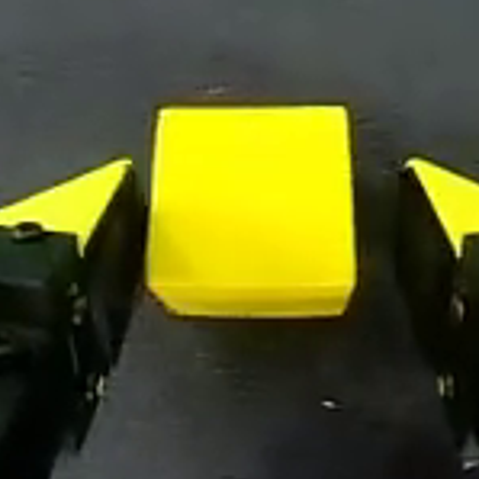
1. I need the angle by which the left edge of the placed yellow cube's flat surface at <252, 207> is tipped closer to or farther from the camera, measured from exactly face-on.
Farther from the camera by 4 degrees.
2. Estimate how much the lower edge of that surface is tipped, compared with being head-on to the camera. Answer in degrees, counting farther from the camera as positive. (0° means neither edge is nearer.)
-16
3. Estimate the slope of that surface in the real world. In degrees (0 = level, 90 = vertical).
3 degrees.
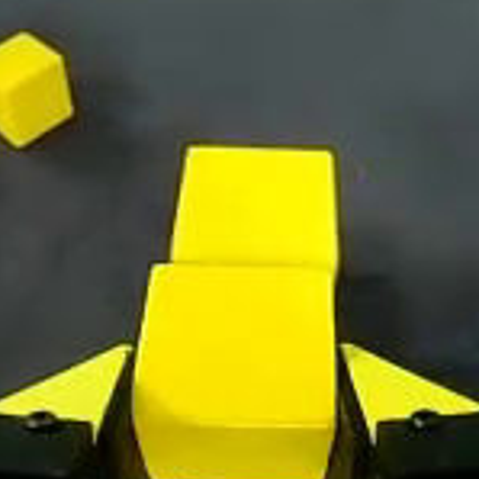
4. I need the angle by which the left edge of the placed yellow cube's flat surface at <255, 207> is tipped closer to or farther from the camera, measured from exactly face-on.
0 degrees.
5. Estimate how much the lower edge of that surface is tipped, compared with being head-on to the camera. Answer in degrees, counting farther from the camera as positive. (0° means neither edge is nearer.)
-40
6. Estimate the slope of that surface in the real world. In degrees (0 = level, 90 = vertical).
3 degrees.
